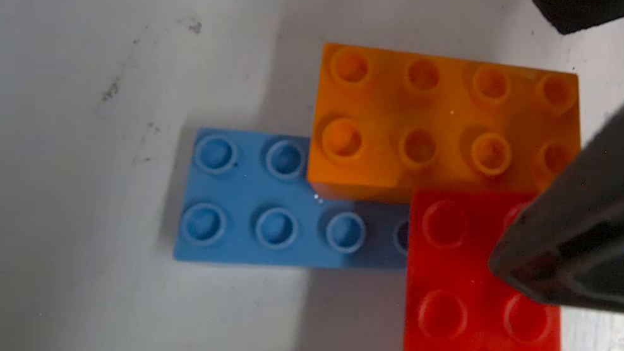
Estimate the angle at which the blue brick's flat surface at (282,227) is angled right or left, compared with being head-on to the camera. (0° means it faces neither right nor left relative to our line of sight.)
left by 17°
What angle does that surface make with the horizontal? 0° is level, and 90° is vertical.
6°
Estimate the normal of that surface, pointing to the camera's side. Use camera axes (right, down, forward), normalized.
x=-0.23, y=-0.17, z=-0.96
